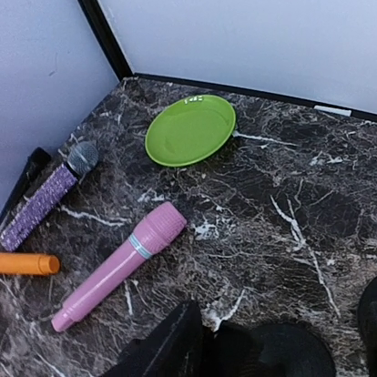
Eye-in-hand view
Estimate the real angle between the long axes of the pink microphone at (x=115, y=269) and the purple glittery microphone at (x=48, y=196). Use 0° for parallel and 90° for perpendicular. 6 degrees
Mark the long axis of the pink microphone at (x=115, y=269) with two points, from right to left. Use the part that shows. (x=177, y=211) and (x=55, y=329)
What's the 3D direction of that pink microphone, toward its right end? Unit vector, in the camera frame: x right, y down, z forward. [0.74, -0.67, 0.01]
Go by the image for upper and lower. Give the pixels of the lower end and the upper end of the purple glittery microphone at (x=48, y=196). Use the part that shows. (x=5, y=249) and (x=94, y=146)
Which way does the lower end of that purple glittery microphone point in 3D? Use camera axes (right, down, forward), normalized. [-0.69, 0.72, -0.09]
